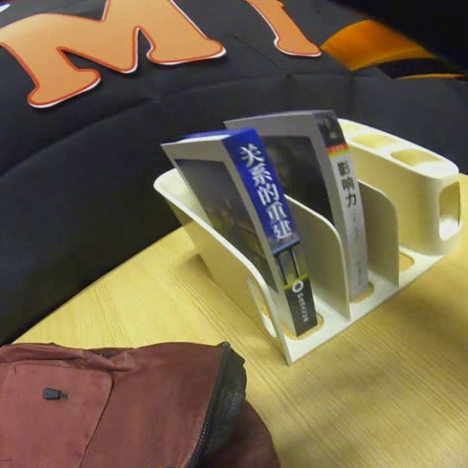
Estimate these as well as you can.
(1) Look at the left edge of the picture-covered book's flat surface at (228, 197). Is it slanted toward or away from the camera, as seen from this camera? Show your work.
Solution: Normal (right, down, forward): [-0.84, 0.45, -0.30]
Result: away
